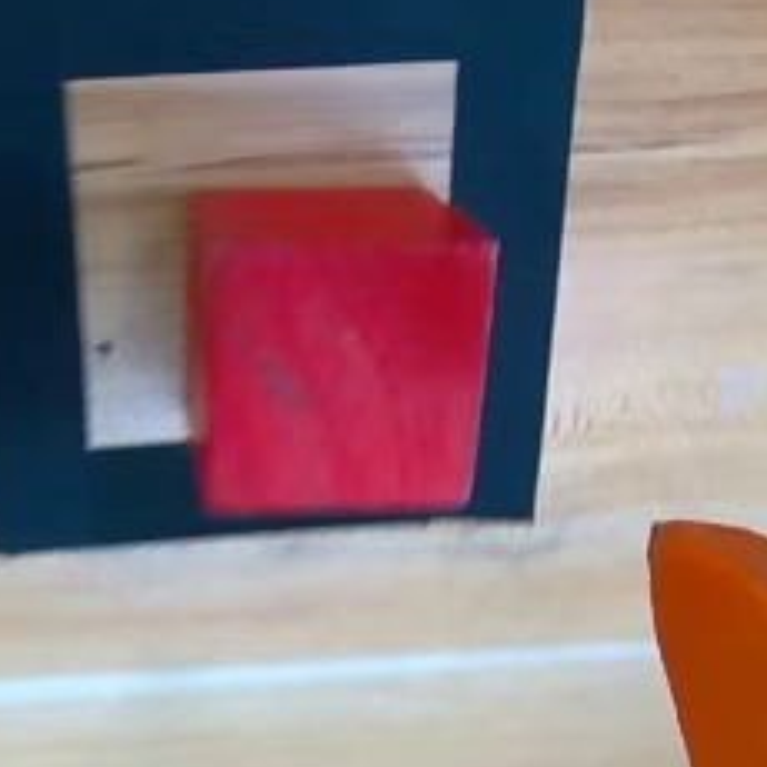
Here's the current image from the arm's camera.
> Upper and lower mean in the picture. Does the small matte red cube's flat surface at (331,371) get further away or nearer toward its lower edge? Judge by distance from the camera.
further away
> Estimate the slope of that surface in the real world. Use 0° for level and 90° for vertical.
3°
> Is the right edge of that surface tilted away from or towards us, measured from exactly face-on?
away from us
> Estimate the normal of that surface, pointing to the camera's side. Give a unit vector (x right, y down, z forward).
(0.18, 0.37, -0.91)
